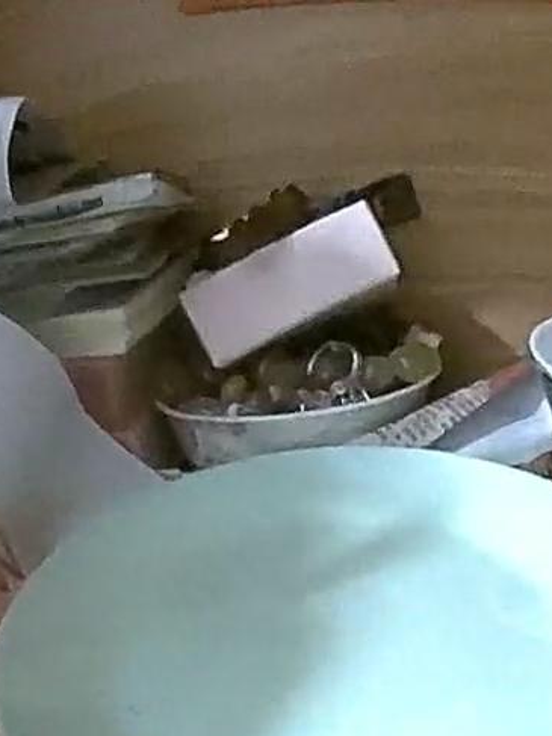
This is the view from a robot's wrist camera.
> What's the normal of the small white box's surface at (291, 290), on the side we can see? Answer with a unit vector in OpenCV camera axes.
[-0.06, 0.05, -1.00]
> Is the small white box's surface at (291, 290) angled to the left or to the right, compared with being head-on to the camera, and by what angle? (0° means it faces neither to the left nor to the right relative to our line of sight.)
to the left by 3°
